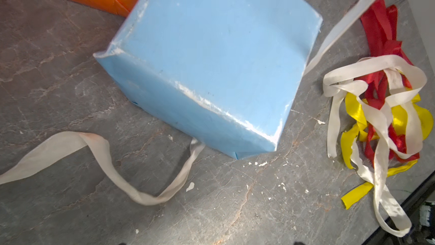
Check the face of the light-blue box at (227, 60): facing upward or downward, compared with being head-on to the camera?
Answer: up
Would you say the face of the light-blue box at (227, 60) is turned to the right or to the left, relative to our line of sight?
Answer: right
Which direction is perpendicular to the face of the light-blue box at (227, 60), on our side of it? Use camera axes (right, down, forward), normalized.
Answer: [0.28, -0.26, -0.93]
